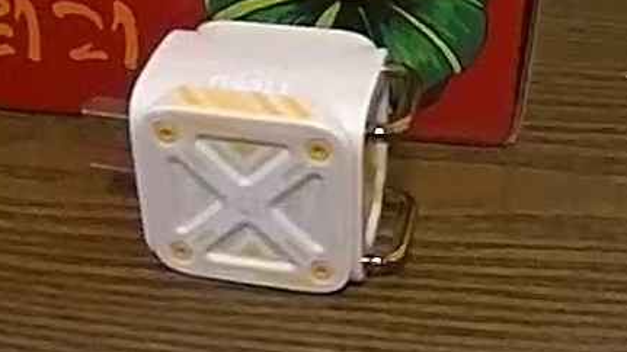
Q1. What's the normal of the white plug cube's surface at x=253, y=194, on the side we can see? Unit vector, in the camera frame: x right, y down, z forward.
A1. (-0.21, 0.57, -0.79)

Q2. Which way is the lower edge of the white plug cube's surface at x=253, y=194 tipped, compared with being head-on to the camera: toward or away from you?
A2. Away from me.

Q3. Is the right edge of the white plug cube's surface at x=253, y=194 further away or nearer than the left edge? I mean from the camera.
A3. Nearer.

